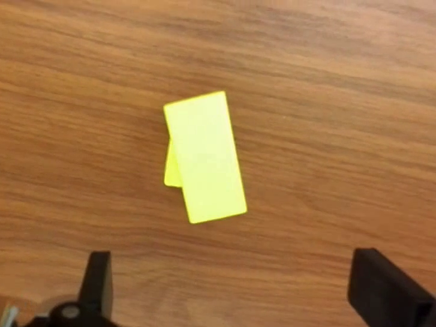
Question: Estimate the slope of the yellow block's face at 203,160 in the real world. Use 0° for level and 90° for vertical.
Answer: 4 degrees

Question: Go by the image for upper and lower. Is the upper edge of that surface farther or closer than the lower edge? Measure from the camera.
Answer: closer

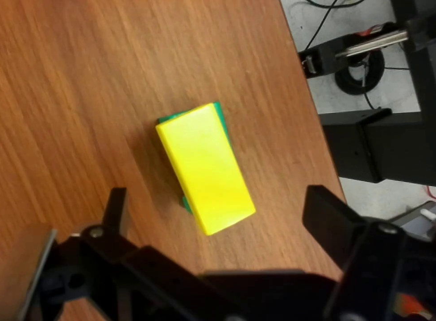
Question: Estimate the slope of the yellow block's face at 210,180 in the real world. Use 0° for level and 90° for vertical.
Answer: 2 degrees

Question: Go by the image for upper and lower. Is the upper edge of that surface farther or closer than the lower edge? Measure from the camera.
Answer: closer

